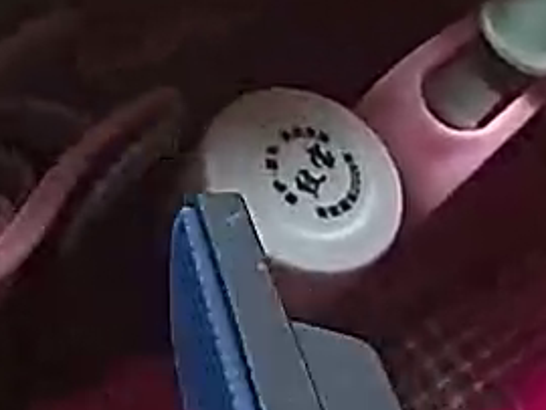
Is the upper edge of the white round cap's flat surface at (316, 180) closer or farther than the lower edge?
farther
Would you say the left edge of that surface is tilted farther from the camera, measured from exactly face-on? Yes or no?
no
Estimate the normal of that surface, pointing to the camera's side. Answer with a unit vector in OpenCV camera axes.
x=0.35, y=-0.39, z=-0.85
